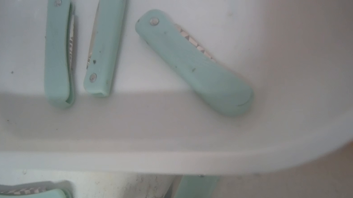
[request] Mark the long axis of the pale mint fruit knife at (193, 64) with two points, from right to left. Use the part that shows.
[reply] (244, 113) and (140, 14)
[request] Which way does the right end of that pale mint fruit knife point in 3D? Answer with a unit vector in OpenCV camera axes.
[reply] (0.69, 0.68, -0.24)
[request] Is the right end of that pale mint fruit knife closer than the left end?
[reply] yes
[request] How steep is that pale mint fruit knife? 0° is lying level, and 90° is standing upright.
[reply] 0 degrees
